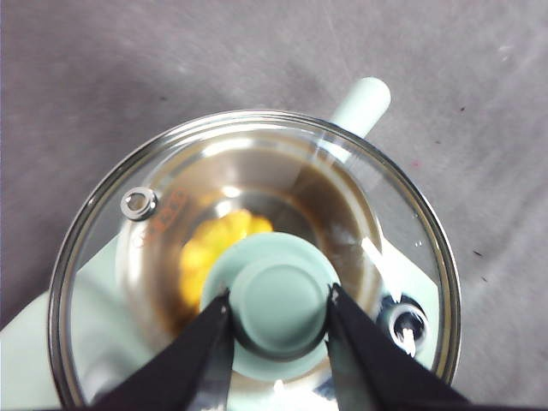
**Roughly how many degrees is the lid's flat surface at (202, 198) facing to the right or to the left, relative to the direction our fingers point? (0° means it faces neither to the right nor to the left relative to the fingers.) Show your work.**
Normal (right, down, forward): (0.12, -0.08, -0.99)
Fingers: (0.02, -0.35, 0.94)
Result: right by 9°

